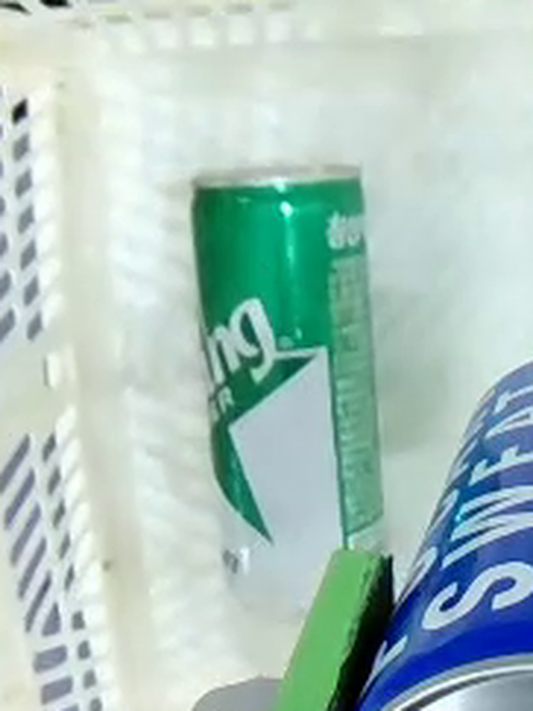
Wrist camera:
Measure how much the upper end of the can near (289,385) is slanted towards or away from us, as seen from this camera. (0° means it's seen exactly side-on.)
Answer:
17 deg towards
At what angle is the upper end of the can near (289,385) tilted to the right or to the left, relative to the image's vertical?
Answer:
4 deg left
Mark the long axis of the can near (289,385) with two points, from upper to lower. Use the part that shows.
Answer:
(276,167) and (309,603)
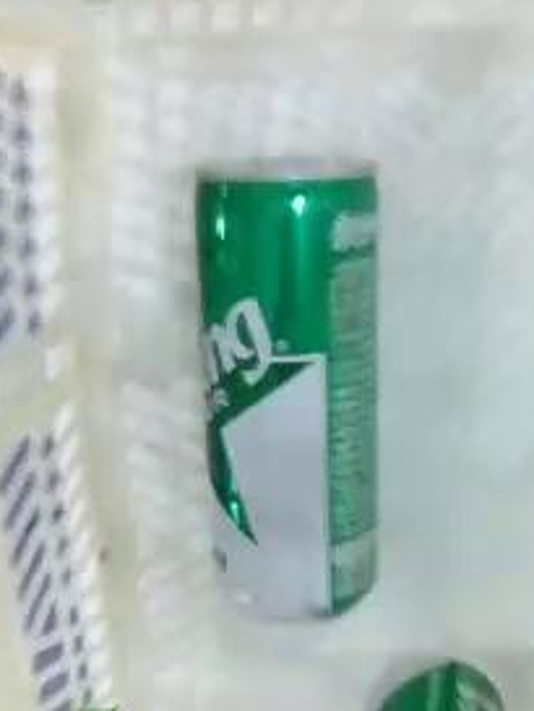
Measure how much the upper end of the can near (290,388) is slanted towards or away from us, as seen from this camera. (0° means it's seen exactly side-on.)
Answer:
21 deg towards
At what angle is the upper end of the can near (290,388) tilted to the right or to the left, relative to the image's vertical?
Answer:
2 deg left
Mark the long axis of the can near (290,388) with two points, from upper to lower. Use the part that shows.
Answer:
(284,159) and (301,616)
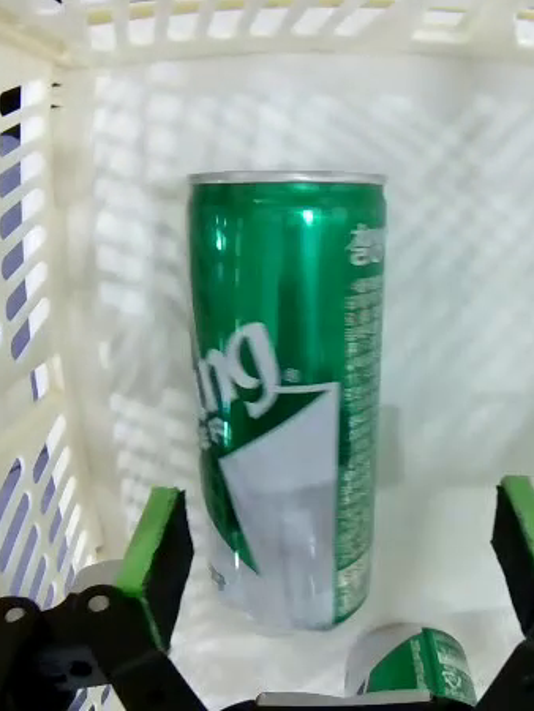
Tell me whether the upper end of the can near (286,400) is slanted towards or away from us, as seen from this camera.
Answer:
towards
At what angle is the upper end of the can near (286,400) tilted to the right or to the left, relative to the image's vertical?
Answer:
2 deg right
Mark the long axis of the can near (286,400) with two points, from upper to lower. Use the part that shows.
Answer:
(295,172) and (283,629)
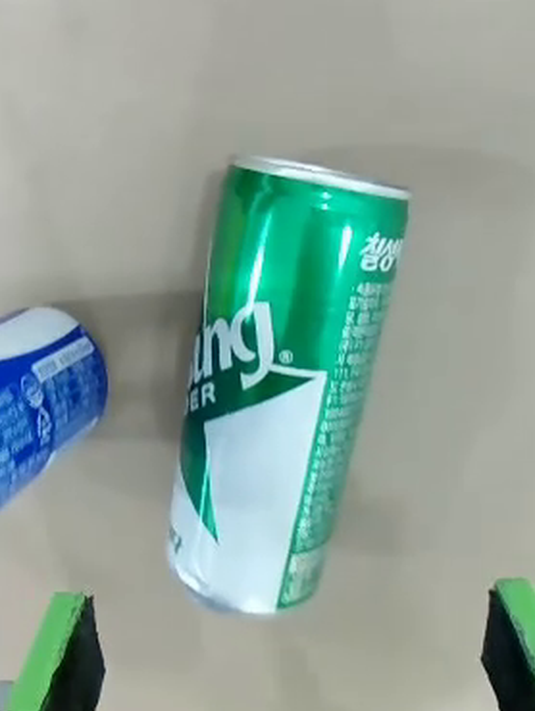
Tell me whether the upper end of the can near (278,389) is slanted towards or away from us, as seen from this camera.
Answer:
towards
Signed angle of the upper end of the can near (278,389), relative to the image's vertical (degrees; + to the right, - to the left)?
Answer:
11
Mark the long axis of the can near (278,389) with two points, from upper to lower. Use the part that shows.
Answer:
(323,167) and (234,611)
